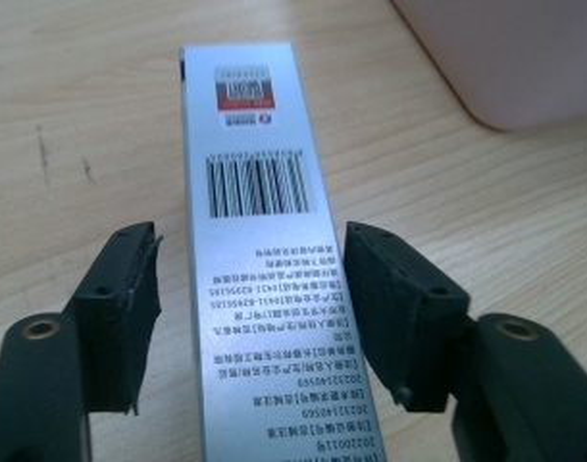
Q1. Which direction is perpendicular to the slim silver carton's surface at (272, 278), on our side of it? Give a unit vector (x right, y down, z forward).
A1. [0.18, -0.43, -0.88]

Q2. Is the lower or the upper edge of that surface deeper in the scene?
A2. the upper edge

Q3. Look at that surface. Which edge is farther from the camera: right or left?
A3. the right edge

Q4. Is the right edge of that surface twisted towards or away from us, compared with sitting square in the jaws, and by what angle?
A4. 0°

